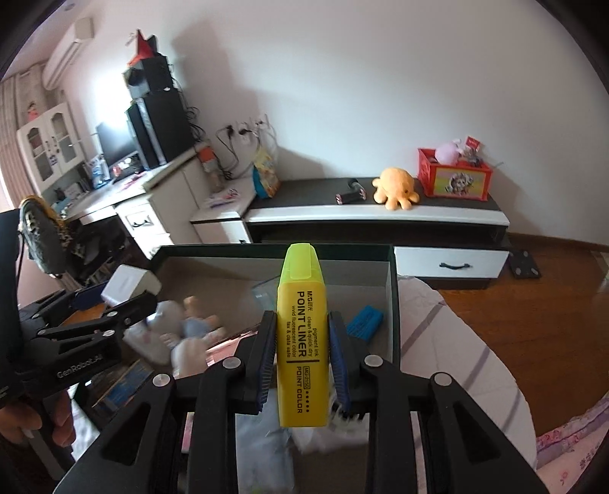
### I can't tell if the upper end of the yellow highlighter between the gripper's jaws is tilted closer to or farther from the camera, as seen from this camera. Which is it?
Farther.

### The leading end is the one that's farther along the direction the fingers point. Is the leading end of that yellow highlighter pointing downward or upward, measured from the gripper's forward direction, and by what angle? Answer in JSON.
{"direction": "up", "degrees": 45}

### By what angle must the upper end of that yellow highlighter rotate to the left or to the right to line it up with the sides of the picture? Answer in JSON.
{"turn": "left", "degrees": 1}

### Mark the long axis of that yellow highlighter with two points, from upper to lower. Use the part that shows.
(302, 243) and (301, 427)

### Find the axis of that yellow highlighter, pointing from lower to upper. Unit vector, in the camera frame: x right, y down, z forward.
(0.00, -0.83, 0.55)

